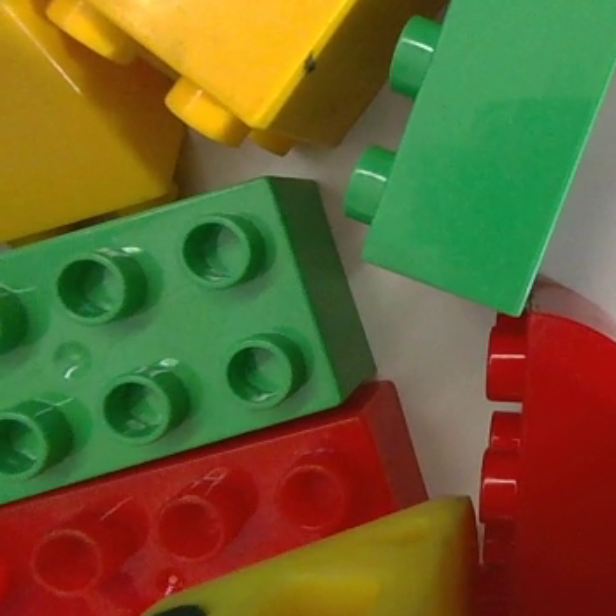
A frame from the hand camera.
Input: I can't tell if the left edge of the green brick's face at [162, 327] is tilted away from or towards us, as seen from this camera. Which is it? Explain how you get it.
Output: Normal (right, down, forward): [-0.29, 0.14, -0.95]
Result: away from us
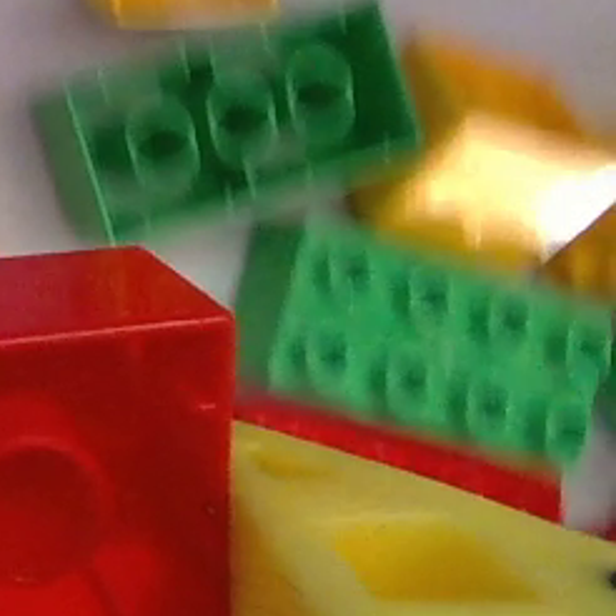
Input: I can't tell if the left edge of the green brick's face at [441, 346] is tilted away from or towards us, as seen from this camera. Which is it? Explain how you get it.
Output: Normal (right, down, forward): [0.51, 0.11, -0.85]
Result: towards us
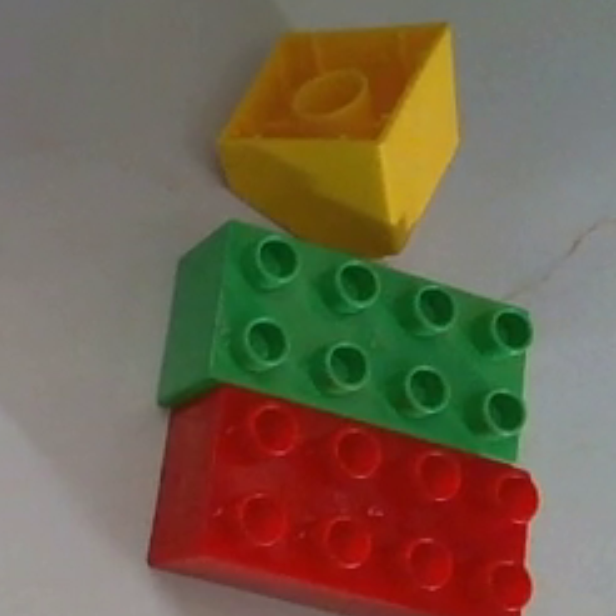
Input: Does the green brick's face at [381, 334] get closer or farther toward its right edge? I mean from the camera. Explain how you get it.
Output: Normal (right, down, forward): [0.56, -0.33, -0.76]
Result: farther
